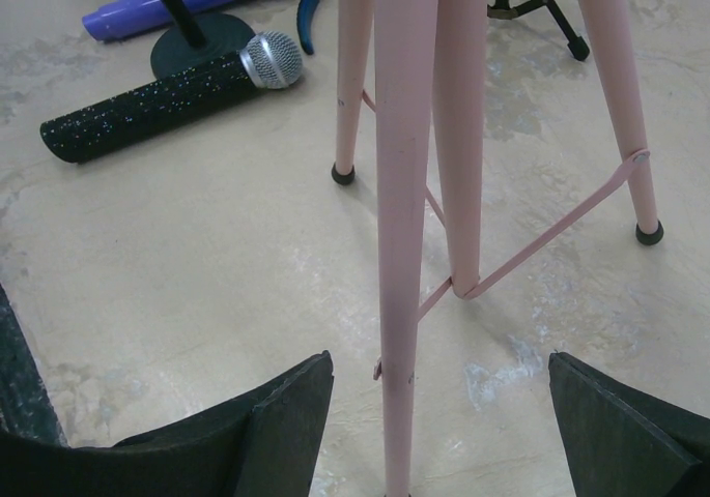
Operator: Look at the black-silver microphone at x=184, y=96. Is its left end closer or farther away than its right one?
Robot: Farther away
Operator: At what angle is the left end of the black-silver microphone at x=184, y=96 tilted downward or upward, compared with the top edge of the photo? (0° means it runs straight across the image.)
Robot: Downward by 21°
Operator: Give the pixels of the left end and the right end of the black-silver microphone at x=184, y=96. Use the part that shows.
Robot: x=49, y=149 and x=299, y=51
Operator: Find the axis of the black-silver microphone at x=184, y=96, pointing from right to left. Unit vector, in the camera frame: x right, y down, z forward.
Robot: [-0.91, 0.40, 0.09]
